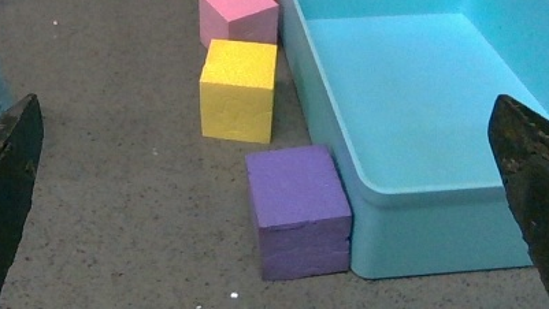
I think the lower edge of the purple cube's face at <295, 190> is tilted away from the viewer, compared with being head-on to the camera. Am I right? Nope
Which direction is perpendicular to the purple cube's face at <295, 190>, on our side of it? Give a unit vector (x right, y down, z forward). x=0.02, y=-0.65, z=-0.76
